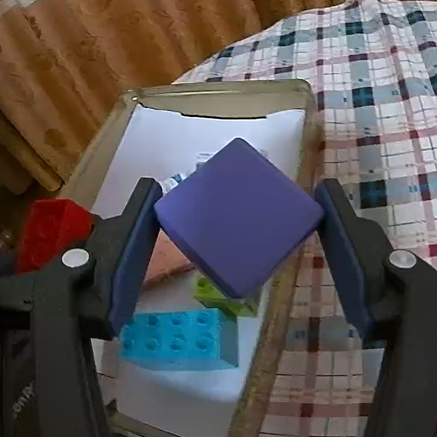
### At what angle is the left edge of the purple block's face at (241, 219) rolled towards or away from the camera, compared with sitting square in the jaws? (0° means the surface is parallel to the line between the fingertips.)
0°

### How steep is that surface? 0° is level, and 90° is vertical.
24°

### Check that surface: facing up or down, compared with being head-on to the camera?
up

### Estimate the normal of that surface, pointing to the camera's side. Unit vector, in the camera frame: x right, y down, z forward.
x=-0.03, y=-0.32, z=-0.95

